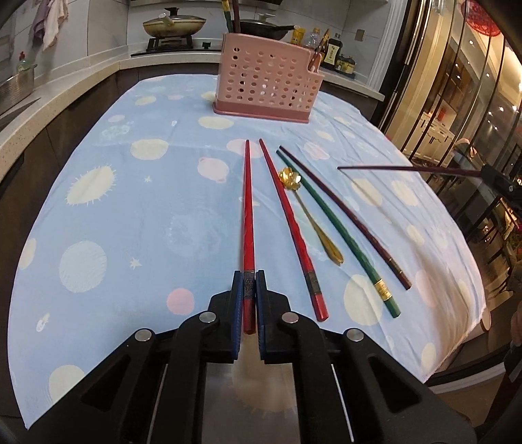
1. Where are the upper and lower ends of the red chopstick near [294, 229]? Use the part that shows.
[259, 139] and [323, 320]
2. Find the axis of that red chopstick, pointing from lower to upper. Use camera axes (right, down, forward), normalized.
[-0.20, -0.77, 0.60]
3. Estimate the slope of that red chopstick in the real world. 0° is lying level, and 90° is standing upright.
1 deg
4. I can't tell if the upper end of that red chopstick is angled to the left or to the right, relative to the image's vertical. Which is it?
Left
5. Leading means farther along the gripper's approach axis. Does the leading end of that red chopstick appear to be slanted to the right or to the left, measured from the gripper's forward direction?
Left
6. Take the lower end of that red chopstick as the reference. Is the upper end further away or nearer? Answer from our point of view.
Further away
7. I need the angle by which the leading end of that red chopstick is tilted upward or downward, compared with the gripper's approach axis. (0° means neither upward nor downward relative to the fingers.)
36 deg up
